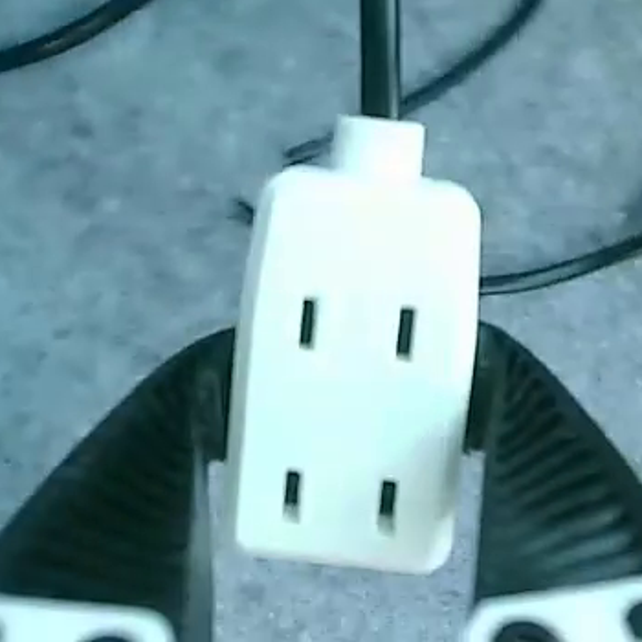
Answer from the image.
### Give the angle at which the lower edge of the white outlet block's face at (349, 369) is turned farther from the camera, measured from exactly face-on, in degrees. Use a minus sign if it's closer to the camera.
11

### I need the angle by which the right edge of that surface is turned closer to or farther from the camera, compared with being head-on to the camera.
Closer by 3 degrees.

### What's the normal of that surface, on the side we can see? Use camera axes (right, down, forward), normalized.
(-0.08, 0.13, -0.99)

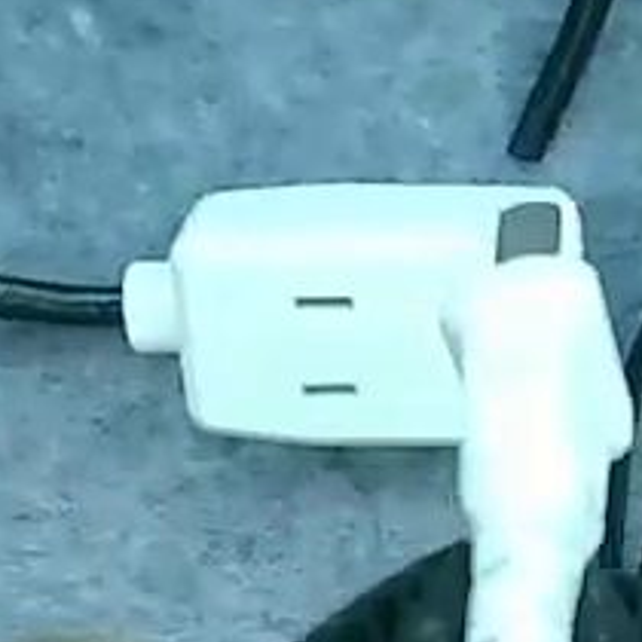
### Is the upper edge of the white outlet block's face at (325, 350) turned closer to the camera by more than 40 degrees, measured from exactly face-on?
No.

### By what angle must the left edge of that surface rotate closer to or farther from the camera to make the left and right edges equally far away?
Turn it closer to the camera by 10 degrees.

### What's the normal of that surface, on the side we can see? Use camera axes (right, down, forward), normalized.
(-0.16, 0.41, -0.90)

